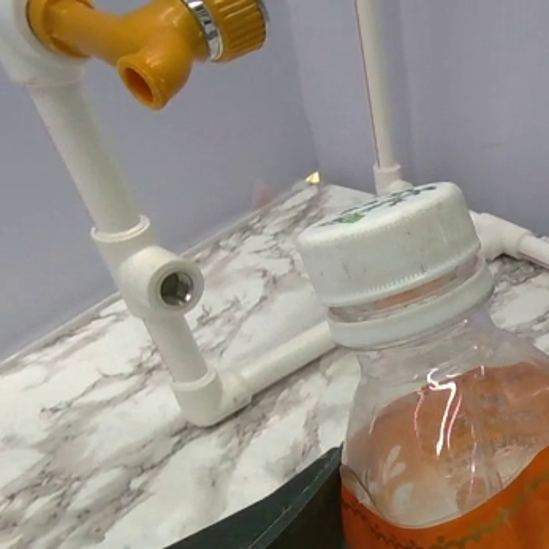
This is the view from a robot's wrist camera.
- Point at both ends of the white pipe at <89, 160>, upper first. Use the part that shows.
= <50, 83> and <123, 230>
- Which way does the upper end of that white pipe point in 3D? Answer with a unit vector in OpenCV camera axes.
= (-0.13, -0.66, -0.74)
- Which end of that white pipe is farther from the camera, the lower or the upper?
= lower
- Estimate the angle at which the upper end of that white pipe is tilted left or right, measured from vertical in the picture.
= 26° left
